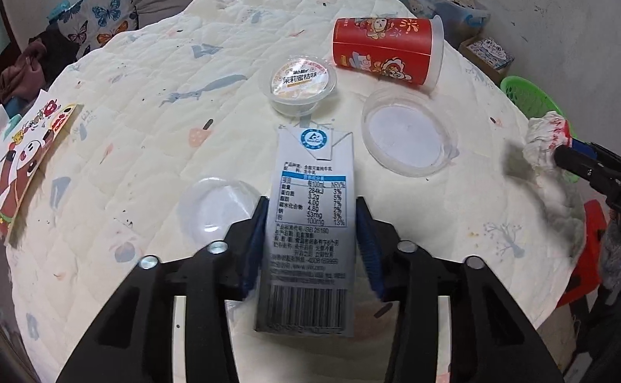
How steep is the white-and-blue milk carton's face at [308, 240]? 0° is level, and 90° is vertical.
2 deg

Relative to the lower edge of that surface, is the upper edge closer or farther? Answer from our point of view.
farther

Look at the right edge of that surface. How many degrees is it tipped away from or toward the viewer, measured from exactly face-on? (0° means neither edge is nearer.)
3 deg away from the viewer

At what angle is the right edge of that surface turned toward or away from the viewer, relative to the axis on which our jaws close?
3 deg away from the viewer

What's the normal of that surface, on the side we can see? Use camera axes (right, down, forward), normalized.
[0.06, -0.41, -0.91]

